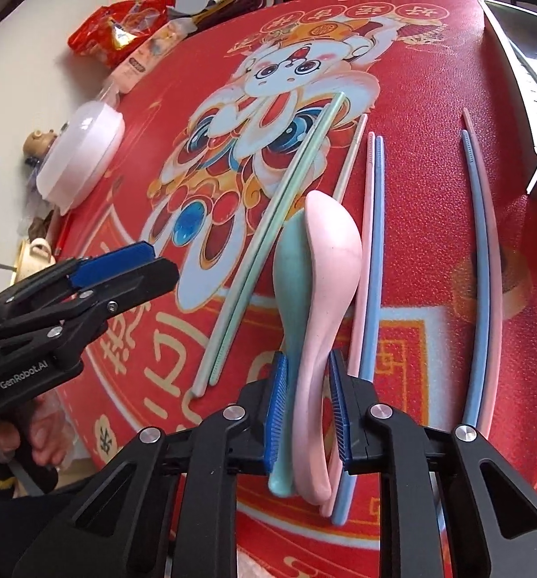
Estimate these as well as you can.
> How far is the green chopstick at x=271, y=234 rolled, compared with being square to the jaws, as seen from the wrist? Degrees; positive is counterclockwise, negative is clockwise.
-23
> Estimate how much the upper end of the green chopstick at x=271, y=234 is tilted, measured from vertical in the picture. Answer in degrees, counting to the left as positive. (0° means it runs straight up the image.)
-24
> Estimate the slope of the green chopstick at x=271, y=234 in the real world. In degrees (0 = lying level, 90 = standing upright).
0 degrees.
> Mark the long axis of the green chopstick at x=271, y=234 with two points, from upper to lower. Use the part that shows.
x=341, y=92 and x=212, y=384
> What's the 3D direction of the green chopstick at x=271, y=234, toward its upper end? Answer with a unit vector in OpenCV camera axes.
x=0.38, y=-0.93, z=0.06
